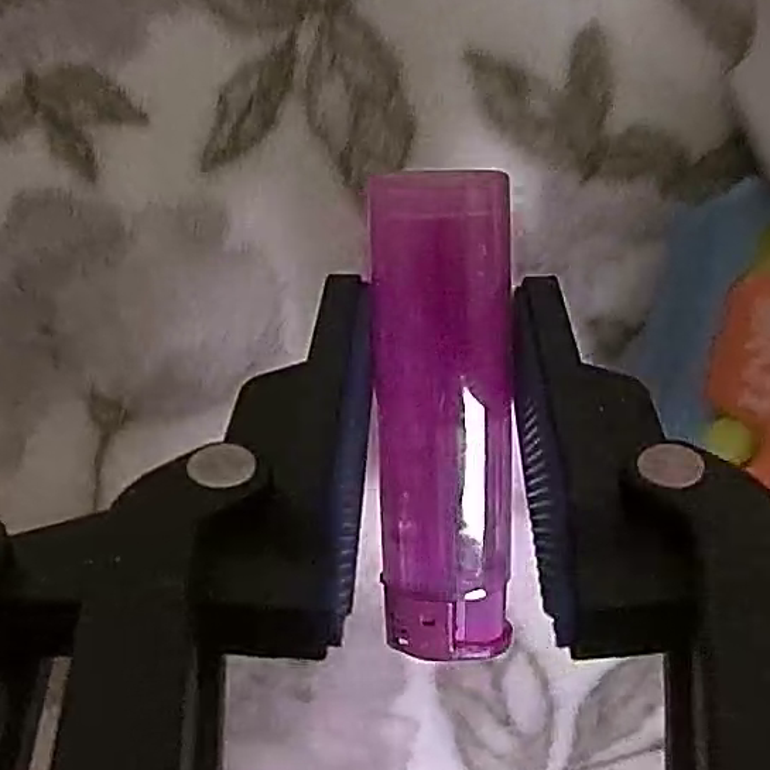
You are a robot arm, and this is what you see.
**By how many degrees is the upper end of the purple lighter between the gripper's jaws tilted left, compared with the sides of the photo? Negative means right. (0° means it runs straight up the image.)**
1

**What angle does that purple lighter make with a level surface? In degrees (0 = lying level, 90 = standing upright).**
15°.

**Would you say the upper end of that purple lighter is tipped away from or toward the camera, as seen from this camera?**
Toward the camera.

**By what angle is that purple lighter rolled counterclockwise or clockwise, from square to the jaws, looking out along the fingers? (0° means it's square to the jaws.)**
1° counterclockwise.

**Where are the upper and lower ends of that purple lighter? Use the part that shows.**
437,171 and 443,660

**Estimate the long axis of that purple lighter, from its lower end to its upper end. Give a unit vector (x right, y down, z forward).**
(-0.02, -0.92, -0.39)

